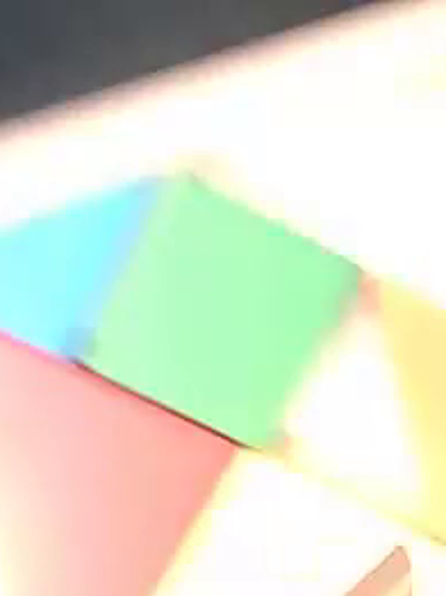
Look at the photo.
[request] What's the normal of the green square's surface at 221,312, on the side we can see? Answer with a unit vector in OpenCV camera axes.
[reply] [-0.01, 0.05, -1.00]
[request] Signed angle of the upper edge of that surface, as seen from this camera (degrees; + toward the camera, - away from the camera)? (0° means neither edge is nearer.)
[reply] 4
